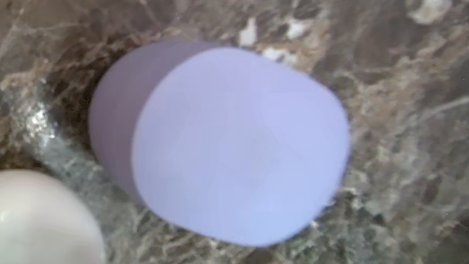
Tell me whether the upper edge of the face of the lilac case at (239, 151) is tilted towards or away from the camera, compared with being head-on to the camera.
Towards the camera.

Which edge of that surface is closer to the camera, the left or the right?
The left edge.

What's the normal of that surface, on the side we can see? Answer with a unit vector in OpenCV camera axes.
x=0.69, y=0.30, z=-0.66

